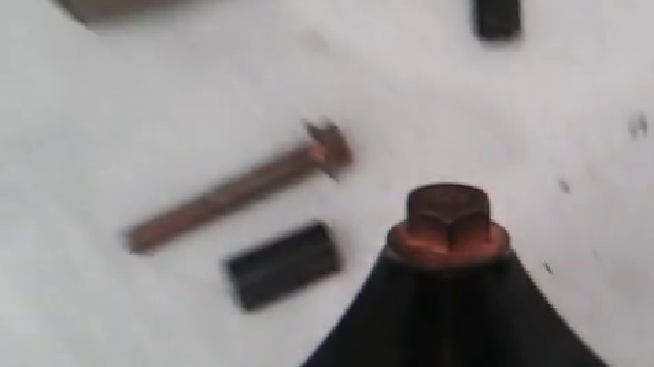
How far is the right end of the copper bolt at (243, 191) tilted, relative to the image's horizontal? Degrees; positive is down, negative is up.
-25
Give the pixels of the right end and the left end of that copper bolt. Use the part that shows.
(346, 142) and (129, 245)
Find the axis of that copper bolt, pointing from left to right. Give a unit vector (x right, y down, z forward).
x=0.90, y=-0.43, z=0.07
